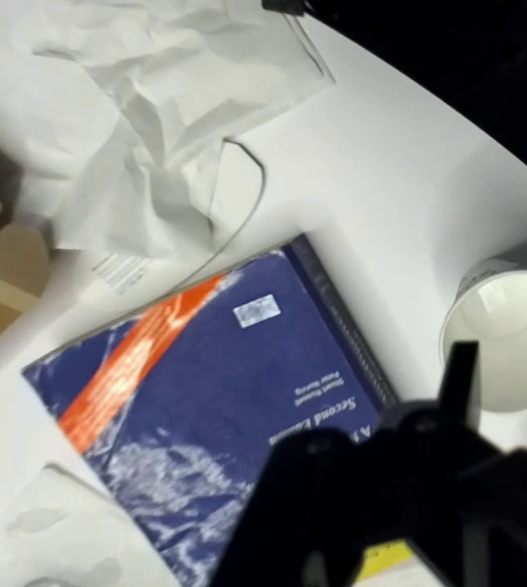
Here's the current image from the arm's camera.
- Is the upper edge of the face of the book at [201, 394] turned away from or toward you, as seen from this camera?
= Toward
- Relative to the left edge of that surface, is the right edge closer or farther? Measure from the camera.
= Closer
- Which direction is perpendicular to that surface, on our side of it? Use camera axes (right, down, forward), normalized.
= x=-0.25, y=0.25, z=-0.93
